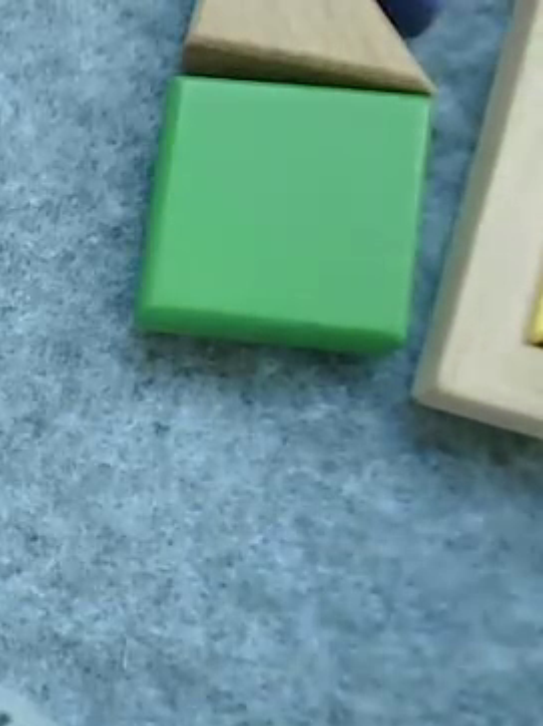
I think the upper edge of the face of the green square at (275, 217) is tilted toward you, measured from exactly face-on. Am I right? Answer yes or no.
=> No
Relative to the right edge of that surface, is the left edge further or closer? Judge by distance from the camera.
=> Closer
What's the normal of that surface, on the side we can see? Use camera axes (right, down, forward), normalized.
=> (0.26, -0.21, -0.94)
